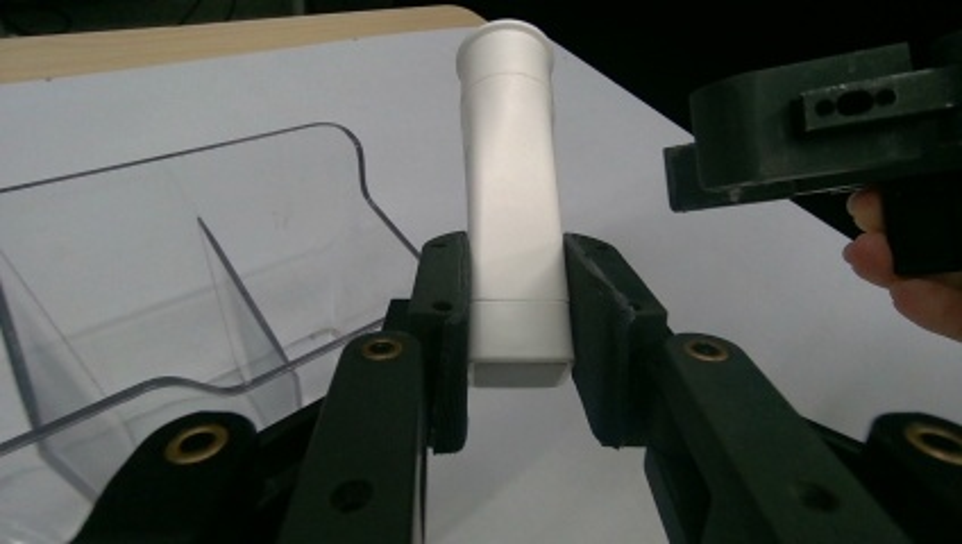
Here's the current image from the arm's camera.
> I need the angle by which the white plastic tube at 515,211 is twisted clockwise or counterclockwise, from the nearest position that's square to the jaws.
3° counterclockwise
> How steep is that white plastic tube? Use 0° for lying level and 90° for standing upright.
26°
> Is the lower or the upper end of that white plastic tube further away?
the upper end
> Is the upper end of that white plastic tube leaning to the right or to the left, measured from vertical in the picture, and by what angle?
4° to the left
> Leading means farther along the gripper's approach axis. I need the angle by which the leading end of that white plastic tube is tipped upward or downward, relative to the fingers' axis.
57° upward
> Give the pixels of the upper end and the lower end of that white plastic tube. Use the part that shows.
503,20 and 525,387
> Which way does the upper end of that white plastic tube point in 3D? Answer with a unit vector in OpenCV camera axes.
(-0.04, -0.96, 0.26)
